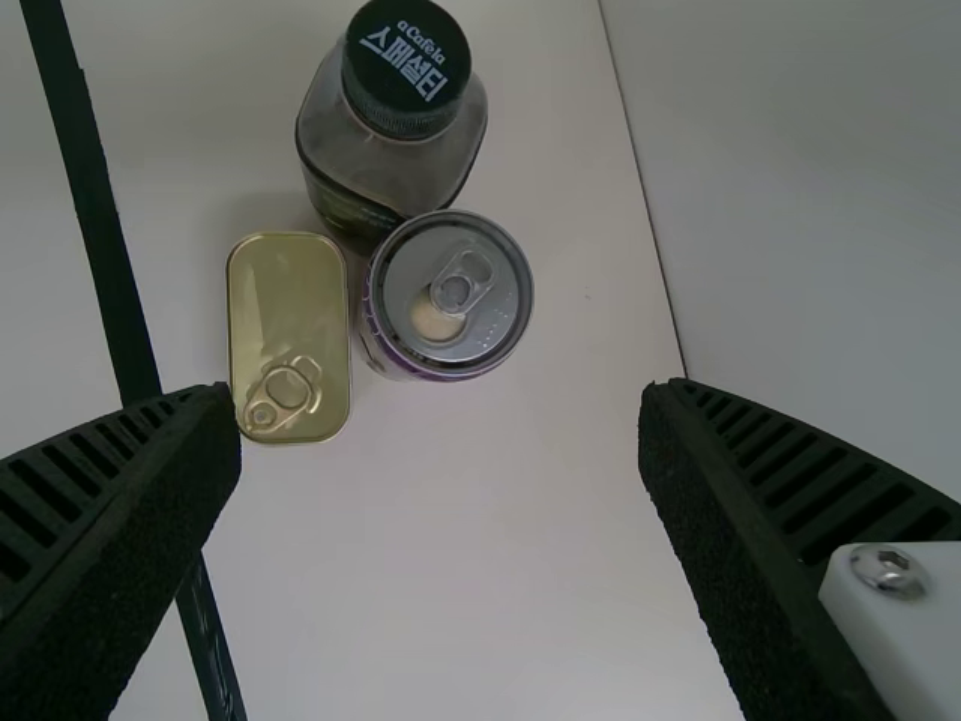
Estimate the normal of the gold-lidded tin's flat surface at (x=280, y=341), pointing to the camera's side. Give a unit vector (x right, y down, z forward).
[0.20, 0.00, -0.98]
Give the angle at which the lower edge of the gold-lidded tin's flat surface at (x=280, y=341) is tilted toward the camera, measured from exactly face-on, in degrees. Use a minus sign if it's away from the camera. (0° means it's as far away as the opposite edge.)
2
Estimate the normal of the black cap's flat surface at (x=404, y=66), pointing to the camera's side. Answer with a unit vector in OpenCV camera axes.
[0.22, 0.00, -0.98]
